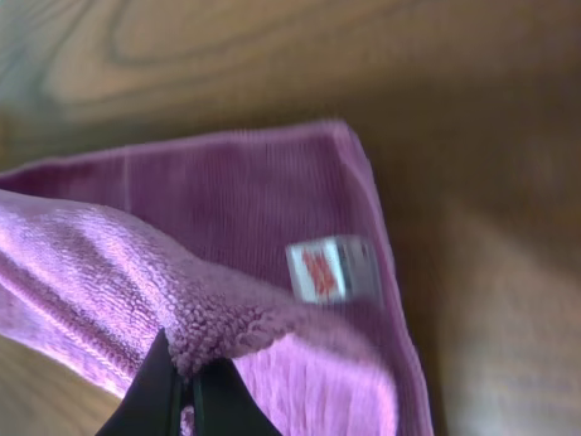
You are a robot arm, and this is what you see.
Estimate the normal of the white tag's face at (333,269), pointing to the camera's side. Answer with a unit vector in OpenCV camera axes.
(-0.44, -0.01, -0.90)
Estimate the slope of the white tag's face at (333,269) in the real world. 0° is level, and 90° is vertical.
4 degrees
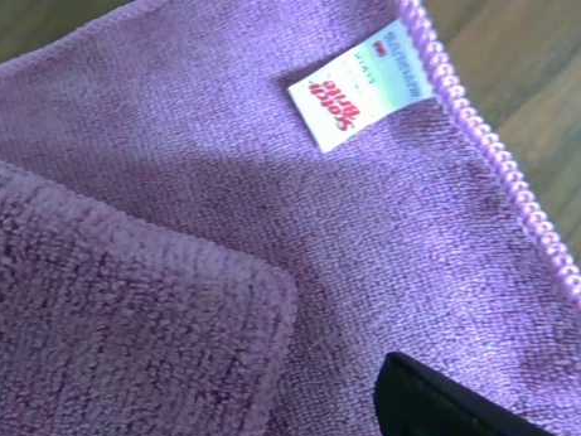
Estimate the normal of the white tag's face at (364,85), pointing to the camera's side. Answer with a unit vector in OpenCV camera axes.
(0.16, -0.04, -0.99)
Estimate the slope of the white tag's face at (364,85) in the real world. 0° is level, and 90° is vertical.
7 degrees
